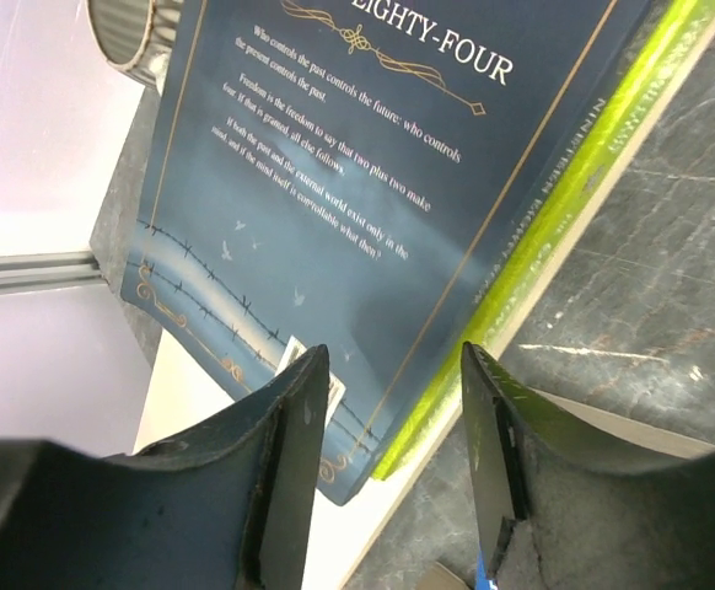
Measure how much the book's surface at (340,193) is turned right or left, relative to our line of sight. 38° left
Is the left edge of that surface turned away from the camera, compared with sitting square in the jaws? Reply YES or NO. YES
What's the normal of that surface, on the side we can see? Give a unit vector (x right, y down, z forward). (-0.59, 0.20, -0.79)
